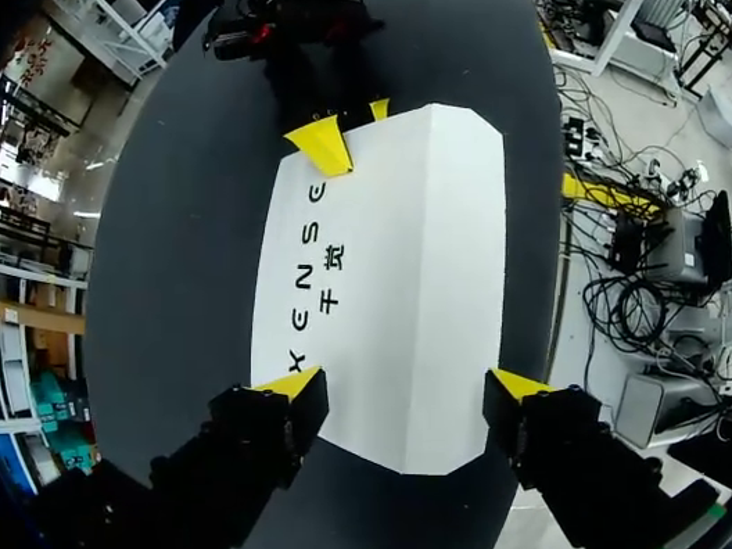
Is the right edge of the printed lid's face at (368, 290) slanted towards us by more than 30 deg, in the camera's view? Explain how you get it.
Normal (right, down, forward): (-0.64, -0.14, -0.75)
Result: yes
